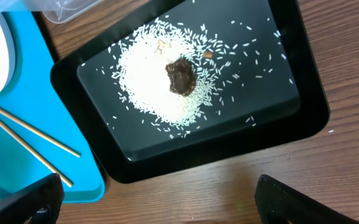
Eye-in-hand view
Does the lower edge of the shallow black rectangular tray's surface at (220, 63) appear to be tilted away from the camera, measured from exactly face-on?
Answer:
Yes.
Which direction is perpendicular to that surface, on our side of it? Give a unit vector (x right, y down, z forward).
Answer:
x=-0.16, y=0.38, z=-0.91
